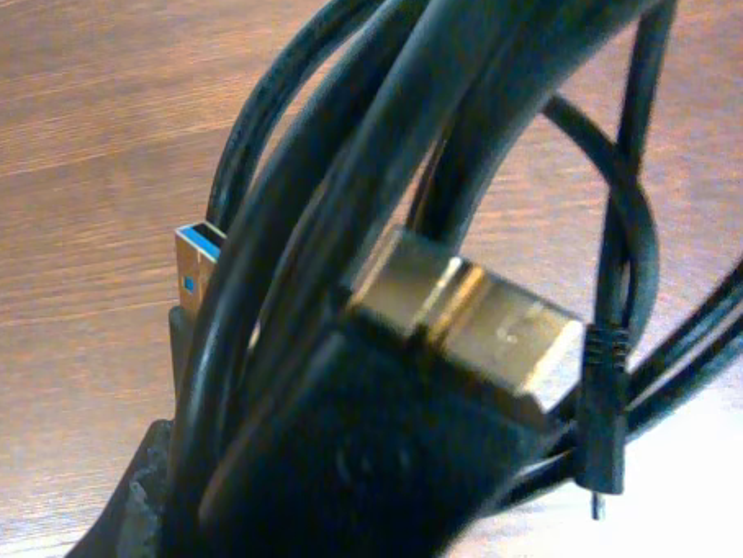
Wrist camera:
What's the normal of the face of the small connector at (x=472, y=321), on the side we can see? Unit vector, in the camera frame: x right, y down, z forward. [0.12, -0.09, -0.99]
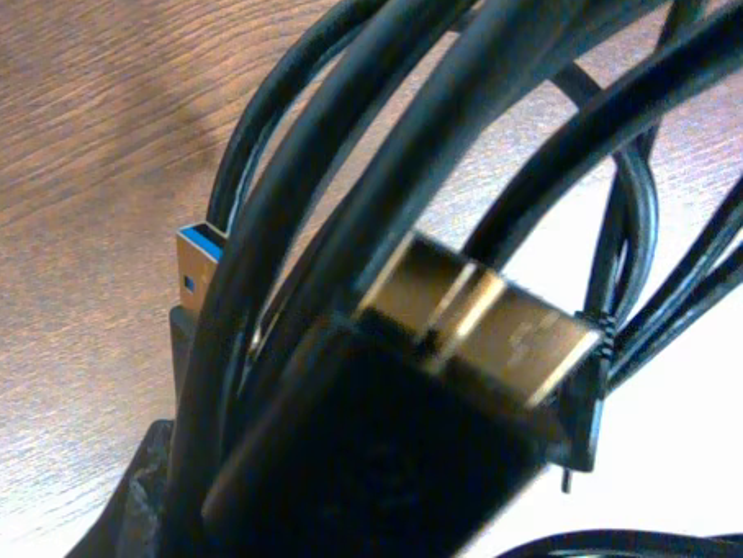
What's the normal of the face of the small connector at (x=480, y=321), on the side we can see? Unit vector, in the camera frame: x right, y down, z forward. [0.07, 0.07, -1.00]
